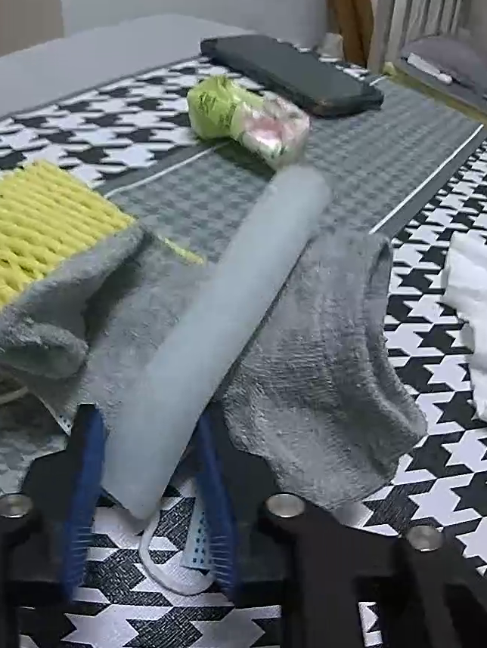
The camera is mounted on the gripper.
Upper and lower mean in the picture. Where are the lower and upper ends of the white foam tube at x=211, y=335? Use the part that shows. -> x=104, y=498 and x=311, y=167
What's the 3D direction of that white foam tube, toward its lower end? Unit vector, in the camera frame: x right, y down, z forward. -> [-0.49, 0.81, -0.31]
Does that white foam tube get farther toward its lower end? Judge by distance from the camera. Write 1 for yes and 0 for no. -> 0
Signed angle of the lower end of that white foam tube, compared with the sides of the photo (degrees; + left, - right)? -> 32
